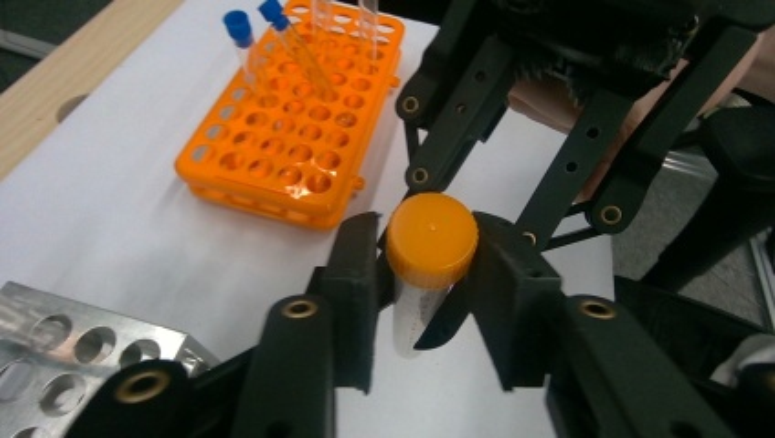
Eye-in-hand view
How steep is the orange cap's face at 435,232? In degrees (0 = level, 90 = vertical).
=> 3°
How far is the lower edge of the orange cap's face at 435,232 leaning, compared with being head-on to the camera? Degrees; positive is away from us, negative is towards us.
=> -28
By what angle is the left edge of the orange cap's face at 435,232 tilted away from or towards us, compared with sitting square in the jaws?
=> towards by 3°
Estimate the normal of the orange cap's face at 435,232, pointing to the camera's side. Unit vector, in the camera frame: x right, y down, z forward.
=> [0.05, -0.49, -0.87]
